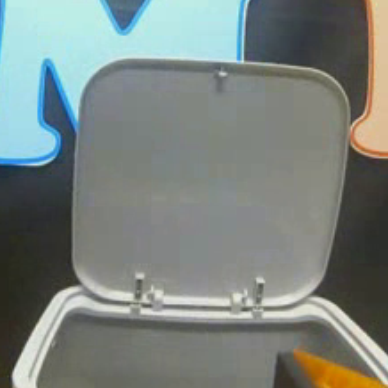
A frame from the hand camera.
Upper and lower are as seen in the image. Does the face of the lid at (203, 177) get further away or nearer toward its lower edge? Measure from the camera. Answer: Further away.
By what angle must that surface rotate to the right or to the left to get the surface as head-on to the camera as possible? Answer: Turn it left by 11 deg.
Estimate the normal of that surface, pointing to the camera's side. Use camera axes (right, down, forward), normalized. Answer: x=0.17, y=0.33, z=-0.93
